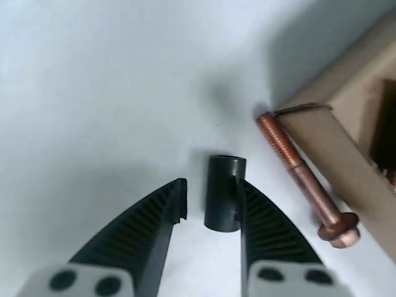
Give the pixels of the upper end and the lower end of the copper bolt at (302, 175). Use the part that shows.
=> (261, 114) and (349, 245)
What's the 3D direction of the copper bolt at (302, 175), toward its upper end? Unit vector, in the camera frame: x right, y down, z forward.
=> (-0.55, -0.84, 0.06)
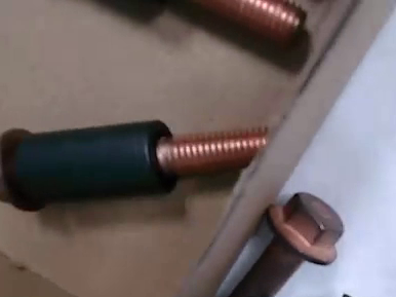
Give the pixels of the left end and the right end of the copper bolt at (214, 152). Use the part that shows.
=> (158, 162) and (268, 143)
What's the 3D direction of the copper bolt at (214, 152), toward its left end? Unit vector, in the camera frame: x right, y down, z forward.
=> (-0.98, 0.19, 0.11)
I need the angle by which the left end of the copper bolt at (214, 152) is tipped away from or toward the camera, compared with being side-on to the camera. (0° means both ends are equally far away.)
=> 5 degrees away from the camera
